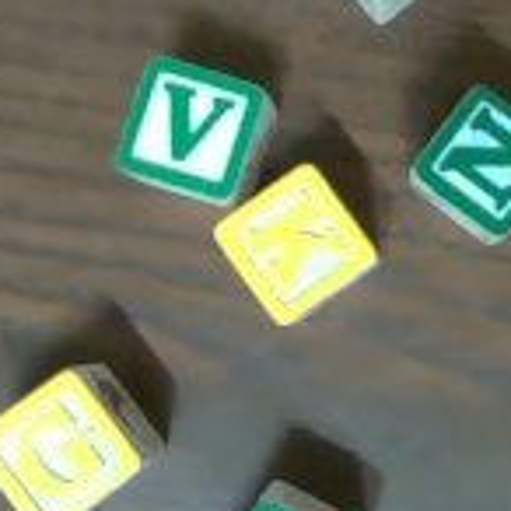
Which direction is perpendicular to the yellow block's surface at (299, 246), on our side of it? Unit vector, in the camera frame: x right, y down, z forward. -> (-0.12, -0.03, -0.99)
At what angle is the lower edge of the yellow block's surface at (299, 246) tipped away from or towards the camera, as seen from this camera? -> 2° towards
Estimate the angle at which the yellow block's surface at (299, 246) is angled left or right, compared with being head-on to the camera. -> 5° left
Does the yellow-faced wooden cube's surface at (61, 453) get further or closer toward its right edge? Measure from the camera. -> Closer
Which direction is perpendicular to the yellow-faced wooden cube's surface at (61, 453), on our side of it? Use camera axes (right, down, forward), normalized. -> (-0.12, -0.05, -0.99)
